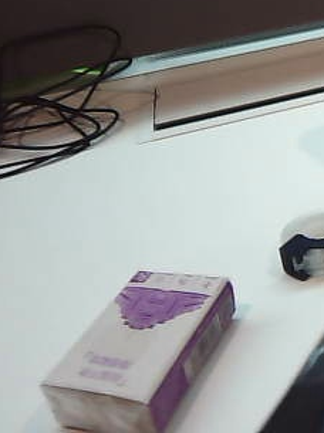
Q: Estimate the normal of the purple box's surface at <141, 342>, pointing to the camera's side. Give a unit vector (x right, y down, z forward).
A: (-0.24, -0.80, -0.55)
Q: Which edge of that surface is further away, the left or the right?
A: The left edge.
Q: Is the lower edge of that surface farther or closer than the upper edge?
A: Closer.
